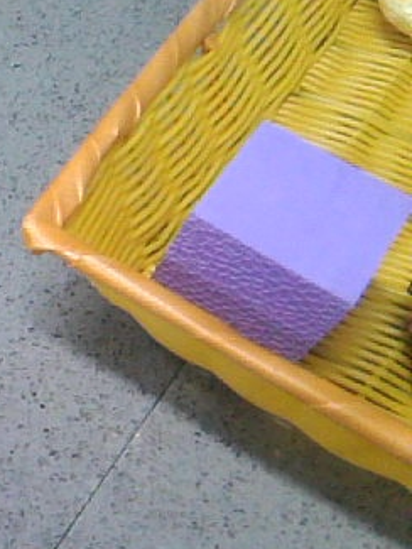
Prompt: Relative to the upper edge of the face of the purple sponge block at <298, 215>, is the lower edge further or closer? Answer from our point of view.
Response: Closer

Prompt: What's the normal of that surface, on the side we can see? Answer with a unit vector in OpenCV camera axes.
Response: [0.36, -0.55, -0.75]

